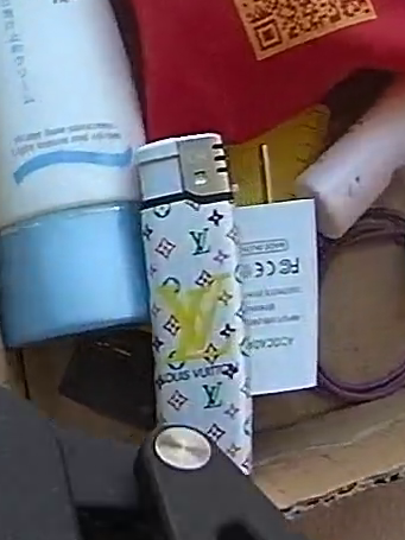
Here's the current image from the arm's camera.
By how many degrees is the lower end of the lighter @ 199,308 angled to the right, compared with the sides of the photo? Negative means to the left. 7
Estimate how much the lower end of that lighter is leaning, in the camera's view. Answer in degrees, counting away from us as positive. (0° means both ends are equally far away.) 0
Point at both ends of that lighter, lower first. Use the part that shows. 212,479 and 170,137
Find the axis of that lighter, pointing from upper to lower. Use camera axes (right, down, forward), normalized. x=0.19, y=0.98, z=-0.04
